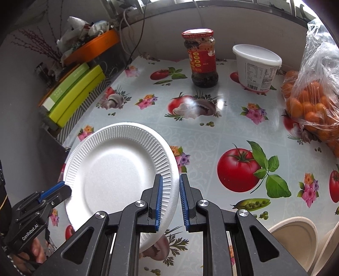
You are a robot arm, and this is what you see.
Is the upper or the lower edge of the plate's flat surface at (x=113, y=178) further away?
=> Upper
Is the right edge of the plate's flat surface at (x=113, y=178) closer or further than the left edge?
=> Closer
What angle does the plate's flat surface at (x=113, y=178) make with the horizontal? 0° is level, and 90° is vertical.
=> 6°
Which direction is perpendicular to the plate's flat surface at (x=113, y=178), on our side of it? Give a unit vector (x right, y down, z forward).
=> [-0.21, -0.49, -0.84]
